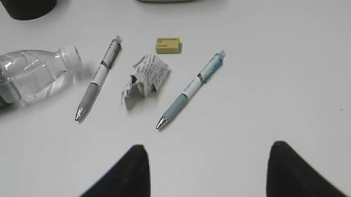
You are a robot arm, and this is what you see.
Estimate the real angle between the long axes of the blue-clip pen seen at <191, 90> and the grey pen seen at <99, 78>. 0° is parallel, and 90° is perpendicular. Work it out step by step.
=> Ends: upper <225, 51>; lower <156, 128>
Axis, lower to upper (right, down, forward): (0.60, -0.67, 0.43)
Other ends: upper <120, 36>; lower <77, 120>
Other axis, lower to upper: (0.25, -0.79, 0.57)
Result: 23°
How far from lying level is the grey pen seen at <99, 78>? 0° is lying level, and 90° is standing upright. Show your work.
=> Ends: lower <77, 120>; upper <120, 36>
Axis, upper to lower (right, down, forward): (-0.25, 0.79, -0.57)
Up: (-0.13, -0.60, -0.79)
Result: 0°
